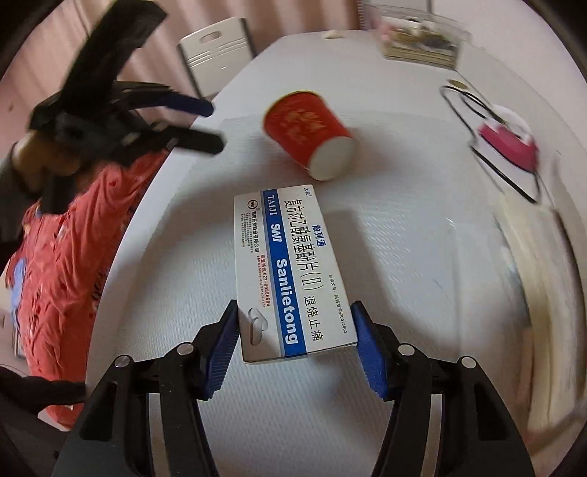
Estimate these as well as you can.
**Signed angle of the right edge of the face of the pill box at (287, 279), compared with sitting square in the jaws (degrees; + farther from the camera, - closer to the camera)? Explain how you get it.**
Normal (right, down, forward): [-0.08, -0.57, -0.82]
Line between the fingertips: [1.00, 0.00, 0.01]
Result: -5

